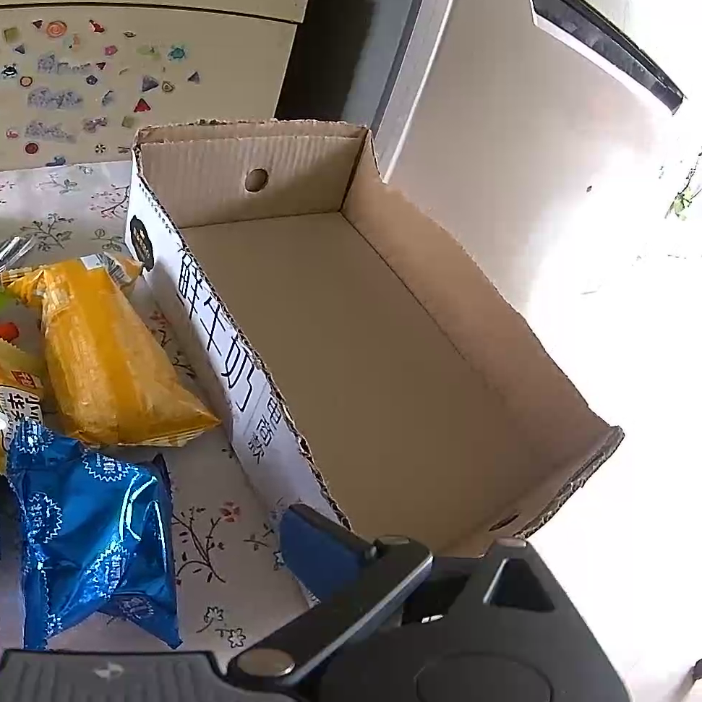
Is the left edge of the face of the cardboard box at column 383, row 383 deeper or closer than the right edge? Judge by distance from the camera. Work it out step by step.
Normal (right, down, forward): (0.36, -0.62, -0.70)
Result: closer
